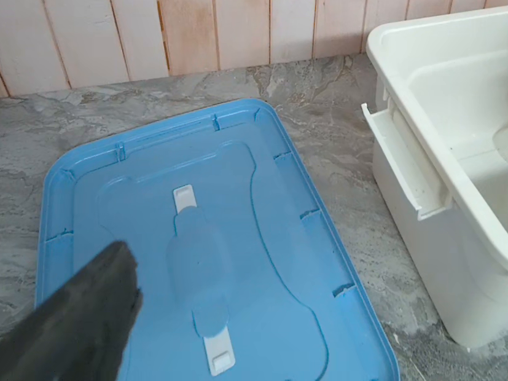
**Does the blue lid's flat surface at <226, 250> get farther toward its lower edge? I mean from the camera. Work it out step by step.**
Normal (right, down, forward): (-0.04, -0.57, -0.82)
Result: Nope.

